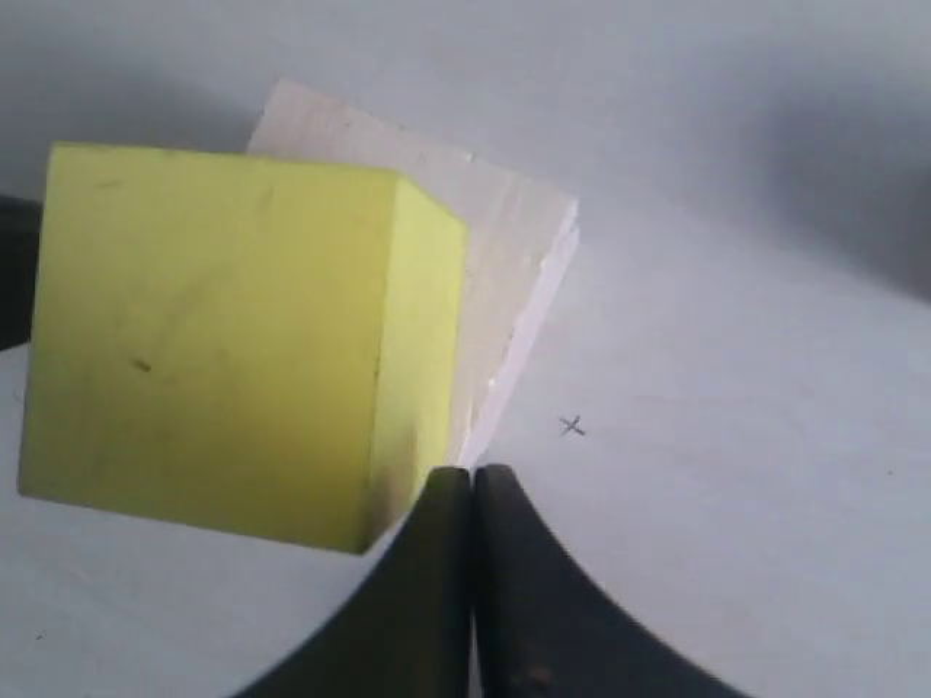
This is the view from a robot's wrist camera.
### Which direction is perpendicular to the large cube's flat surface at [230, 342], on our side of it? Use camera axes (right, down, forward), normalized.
(-0.13, 0.00, -0.99)

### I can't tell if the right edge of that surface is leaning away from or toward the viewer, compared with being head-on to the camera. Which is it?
toward the viewer

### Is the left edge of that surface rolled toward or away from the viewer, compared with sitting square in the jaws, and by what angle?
9 degrees away from the viewer

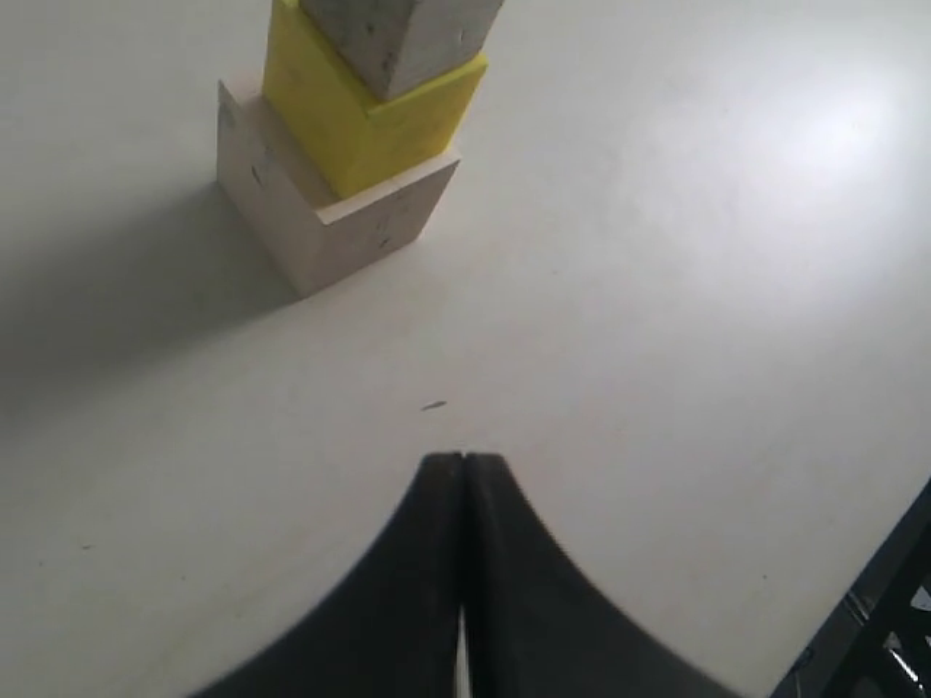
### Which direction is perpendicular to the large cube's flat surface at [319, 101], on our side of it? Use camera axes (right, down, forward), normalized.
(-0.71, 0.52, -0.47)

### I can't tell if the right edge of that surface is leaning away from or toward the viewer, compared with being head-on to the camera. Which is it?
toward the viewer

